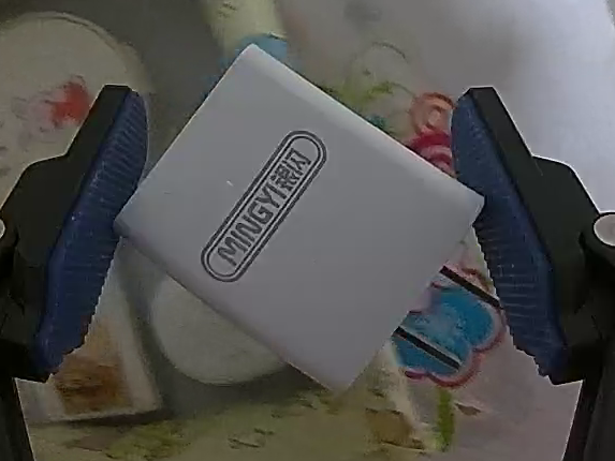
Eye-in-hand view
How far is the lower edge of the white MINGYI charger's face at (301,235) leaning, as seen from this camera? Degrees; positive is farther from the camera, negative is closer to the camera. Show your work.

Normal (right, down, forward): [-0.06, 0.08, -0.99]
Result: 5

